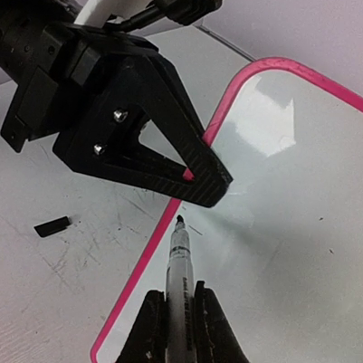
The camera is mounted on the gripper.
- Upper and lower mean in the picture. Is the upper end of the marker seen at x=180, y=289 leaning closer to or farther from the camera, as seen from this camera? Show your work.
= Ends: upper x=182, y=215; lower x=179, y=362
Axis, lower to upper (right, down, forward): [0.01, -0.36, 0.93]
Result: farther
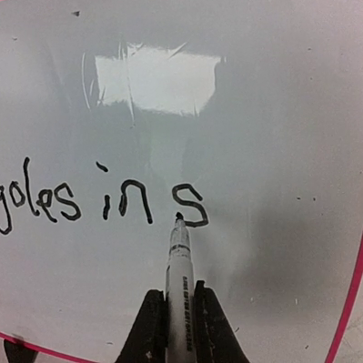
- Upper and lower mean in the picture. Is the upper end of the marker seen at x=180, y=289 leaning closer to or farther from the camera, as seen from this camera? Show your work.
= Ends: upper x=180, y=216; lower x=179, y=362
Axis, lower to upper (right, down, forward): [0.00, -0.26, 0.97]
Result: farther
